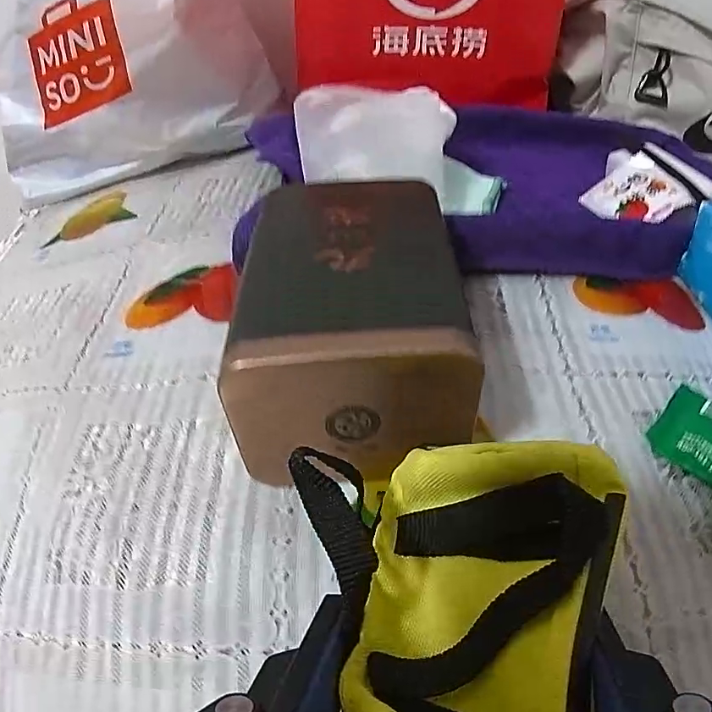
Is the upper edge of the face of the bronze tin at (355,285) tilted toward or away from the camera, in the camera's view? Away from the camera.
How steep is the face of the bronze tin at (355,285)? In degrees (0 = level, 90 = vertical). 1 degree.
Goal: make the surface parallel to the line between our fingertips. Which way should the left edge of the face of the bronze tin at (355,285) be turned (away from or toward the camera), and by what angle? Turn it away from the camera by 5 degrees.
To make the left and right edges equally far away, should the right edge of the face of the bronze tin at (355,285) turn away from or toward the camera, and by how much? Turn it away from the camera by 4 degrees.
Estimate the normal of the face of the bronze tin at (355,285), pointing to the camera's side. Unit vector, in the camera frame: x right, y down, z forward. x=-0.05, y=-0.72, z=-0.70
